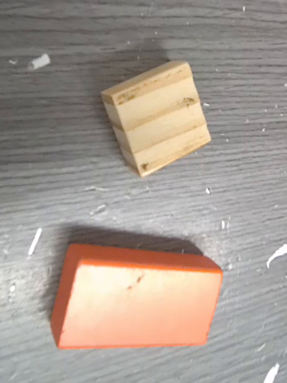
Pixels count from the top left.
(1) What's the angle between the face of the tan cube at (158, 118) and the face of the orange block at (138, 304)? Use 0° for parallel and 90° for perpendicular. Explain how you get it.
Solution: Normal (right, down, forward): (0.37, 0.28, -0.88)
Other normal: (0.38, 0.28, -0.88)
Result: 0°.
